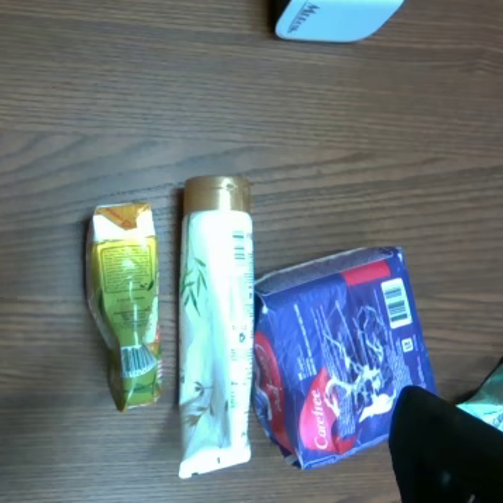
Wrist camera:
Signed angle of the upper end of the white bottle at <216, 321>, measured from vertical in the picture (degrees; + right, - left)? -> 1
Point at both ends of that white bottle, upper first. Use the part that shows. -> <218, 176> and <213, 479>
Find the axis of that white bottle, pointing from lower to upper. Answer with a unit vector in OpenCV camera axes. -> x=0.01, y=-1.00, z=0.06
